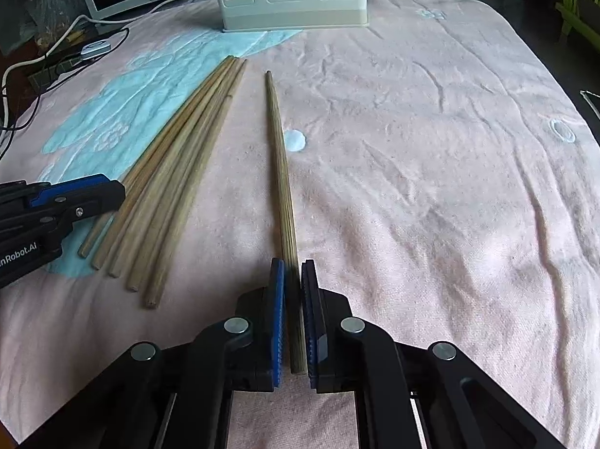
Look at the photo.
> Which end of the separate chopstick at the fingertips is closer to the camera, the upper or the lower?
lower
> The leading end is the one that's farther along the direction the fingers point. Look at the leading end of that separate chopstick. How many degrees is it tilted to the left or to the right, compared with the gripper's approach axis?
left by 6°
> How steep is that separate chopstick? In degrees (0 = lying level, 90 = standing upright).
0°
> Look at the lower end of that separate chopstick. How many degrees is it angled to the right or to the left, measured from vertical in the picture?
right by 6°
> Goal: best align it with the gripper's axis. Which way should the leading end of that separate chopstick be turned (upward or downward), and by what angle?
turn it down by 36°
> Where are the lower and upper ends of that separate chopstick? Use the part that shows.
column 302, row 373 and column 271, row 70
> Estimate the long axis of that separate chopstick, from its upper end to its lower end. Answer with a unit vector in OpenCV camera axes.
(0.11, 0.83, -0.54)
